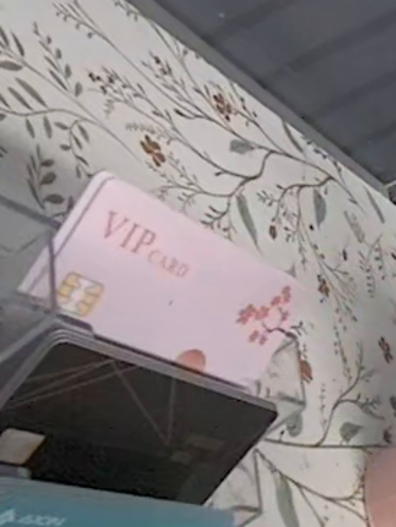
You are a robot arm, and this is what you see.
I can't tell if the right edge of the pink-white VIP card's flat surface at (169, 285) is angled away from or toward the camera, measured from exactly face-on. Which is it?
away
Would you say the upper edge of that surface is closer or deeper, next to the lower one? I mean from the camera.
closer
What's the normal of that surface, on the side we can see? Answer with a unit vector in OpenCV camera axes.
[0.59, 0.43, -0.68]
